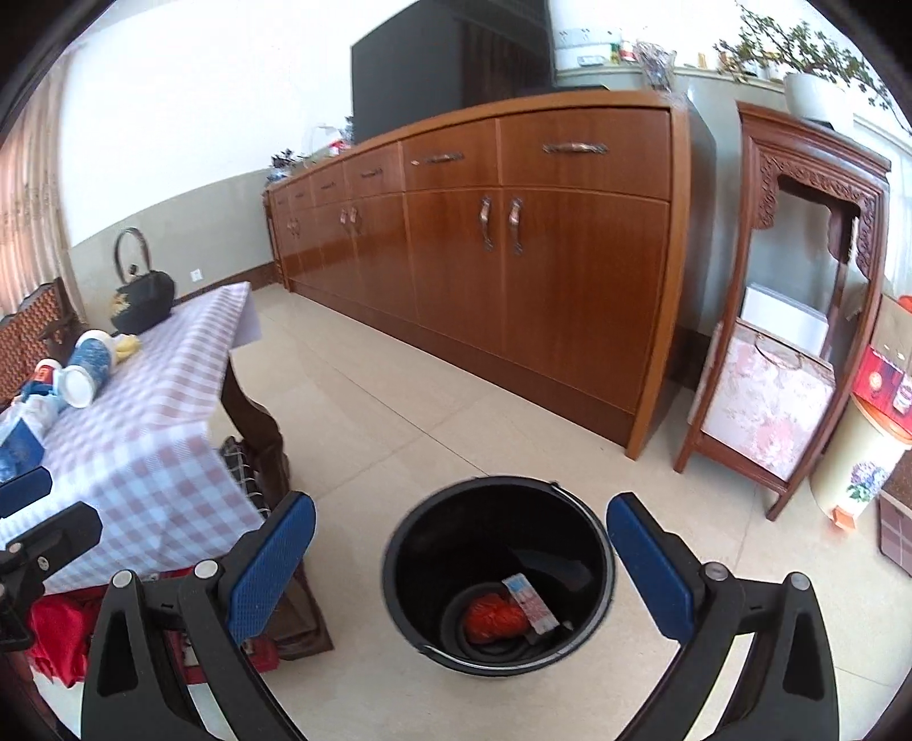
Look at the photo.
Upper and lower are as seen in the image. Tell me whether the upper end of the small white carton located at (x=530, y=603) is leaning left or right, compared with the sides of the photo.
Left
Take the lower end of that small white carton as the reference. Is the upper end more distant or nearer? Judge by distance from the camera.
More distant
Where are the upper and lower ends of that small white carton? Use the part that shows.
(x=511, y=575) and (x=550, y=631)
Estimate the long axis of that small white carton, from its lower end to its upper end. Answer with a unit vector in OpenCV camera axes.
x=-0.42, y=-0.45, z=0.79
